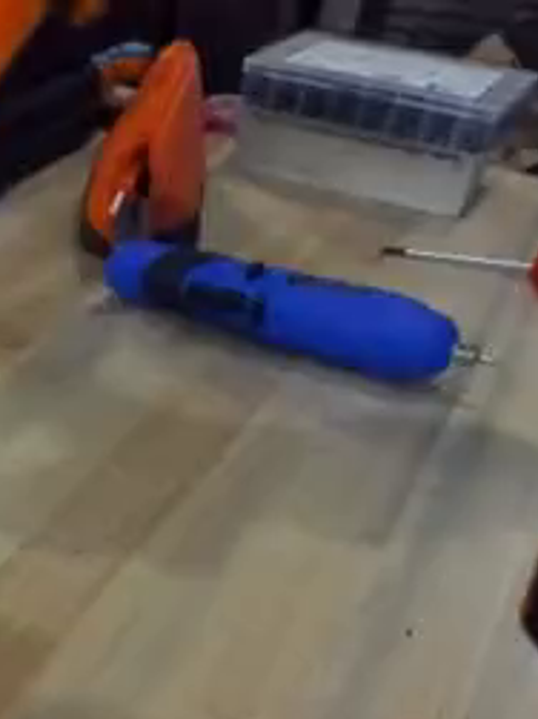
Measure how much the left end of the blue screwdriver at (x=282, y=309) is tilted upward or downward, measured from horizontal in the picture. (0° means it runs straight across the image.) upward by 17°
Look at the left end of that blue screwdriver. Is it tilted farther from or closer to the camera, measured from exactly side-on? farther from the camera
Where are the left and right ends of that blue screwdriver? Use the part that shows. (x=109, y=255) and (x=464, y=364)
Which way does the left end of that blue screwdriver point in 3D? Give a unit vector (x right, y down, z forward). [-0.91, -0.32, 0.27]
